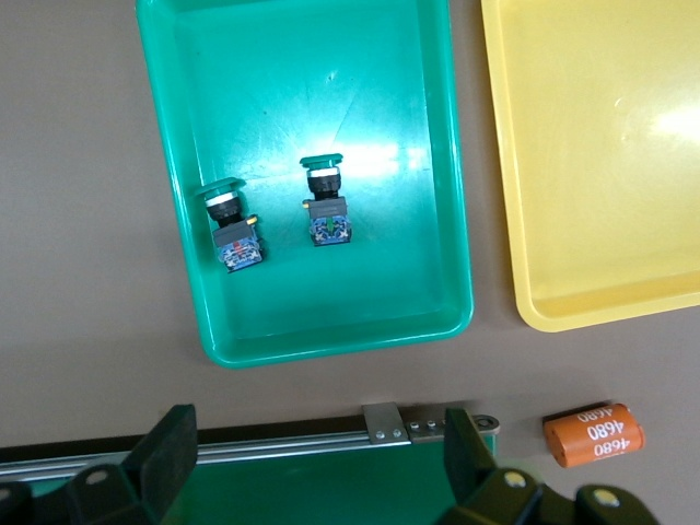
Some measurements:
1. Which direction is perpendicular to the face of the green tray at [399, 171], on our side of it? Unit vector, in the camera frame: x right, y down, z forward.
(0.05, 0.16, -0.99)
